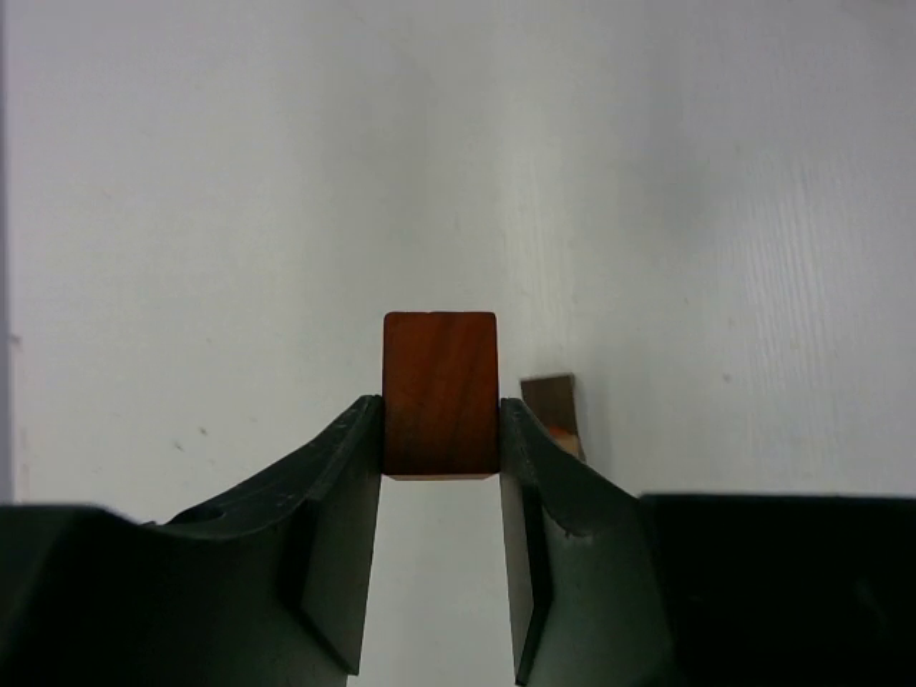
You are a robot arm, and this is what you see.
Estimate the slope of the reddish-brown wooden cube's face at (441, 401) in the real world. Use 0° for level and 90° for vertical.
21°.

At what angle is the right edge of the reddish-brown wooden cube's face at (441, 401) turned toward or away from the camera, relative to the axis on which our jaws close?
1° away from the camera.

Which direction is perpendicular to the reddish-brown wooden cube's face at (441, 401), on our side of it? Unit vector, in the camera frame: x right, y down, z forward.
x=0.02, y=-0.22, z=-0.97

